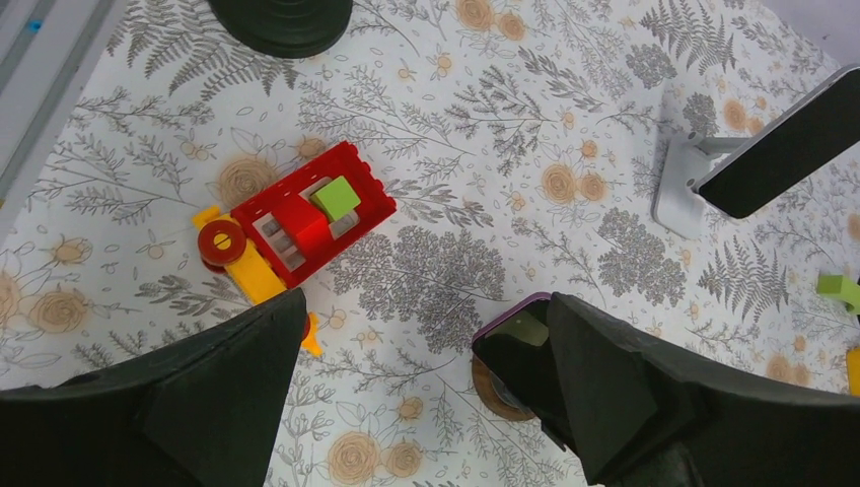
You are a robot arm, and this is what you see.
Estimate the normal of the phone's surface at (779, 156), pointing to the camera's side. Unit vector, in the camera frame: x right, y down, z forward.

[-0.11, 0.67, -0.73]

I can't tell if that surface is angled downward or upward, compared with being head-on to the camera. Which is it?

Downward

